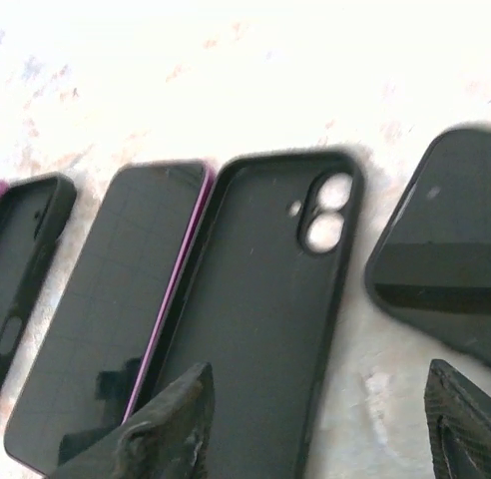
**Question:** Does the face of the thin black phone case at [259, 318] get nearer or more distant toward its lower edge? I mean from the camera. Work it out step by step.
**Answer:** Normal (right, down, forward): (-0.53, -0.40, -0.75)
Result: Nearer.

